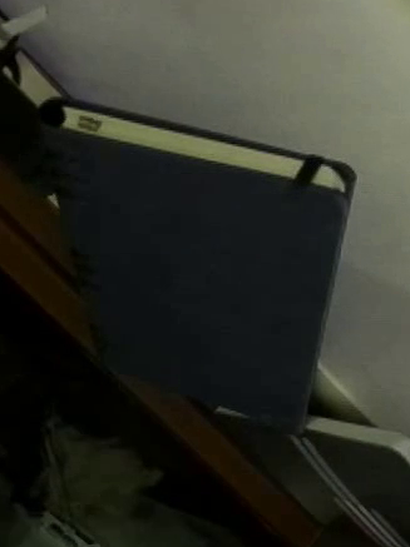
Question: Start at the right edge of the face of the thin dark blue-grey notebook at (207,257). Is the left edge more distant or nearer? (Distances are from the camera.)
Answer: More distant.

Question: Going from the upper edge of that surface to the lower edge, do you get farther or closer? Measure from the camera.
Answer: Farther.

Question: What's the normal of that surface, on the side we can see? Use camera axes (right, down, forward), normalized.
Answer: (-0.43, 0.70, -0.57)

